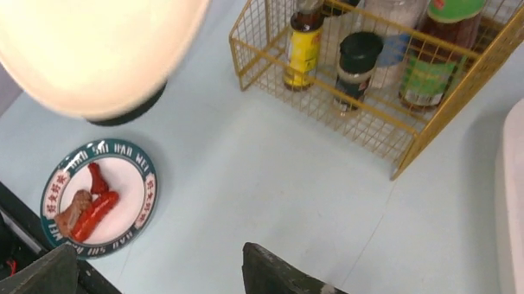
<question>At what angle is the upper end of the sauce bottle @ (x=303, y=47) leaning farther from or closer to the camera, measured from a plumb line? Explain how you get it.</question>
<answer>Ends: upper (x=312, y=0); lower (x=295, y=91)
Axis, lower to upper (right, down, forward): [0.05, -0.62, -0.79]
Up: [-0.08, -0.50, -0.86]
Result: 8° farther from the camera</answer>
